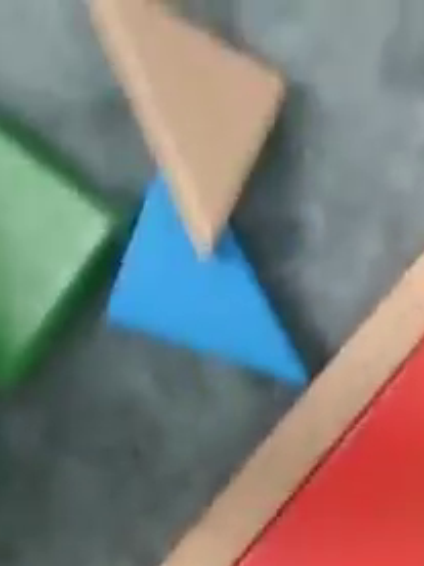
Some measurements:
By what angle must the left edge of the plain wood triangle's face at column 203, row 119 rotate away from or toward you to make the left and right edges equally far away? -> Turn it toward me by 4°
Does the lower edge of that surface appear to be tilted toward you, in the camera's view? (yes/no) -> Yes
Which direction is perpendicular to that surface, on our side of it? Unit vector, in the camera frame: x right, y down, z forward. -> x=-0.07, y=-0.15, z=-0.99
